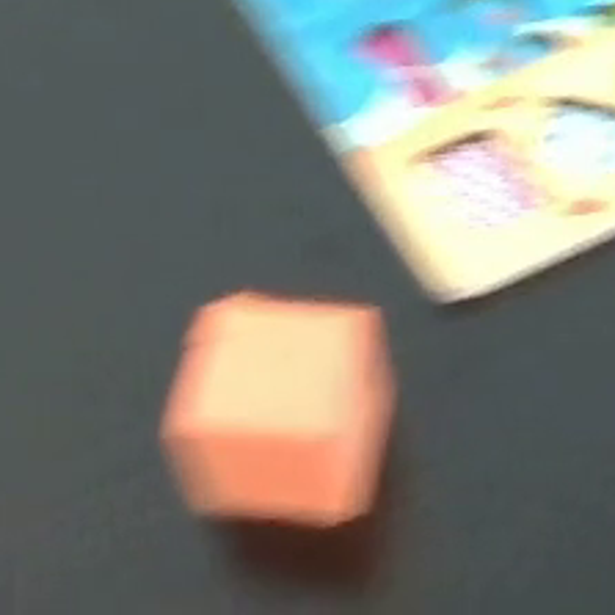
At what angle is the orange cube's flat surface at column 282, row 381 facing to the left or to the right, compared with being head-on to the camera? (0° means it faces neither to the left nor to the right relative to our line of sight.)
Left by 10 deg.
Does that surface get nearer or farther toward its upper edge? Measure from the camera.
Farther.
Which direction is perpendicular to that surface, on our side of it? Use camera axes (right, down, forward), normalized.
[-0.13, -0.62, -0.77]
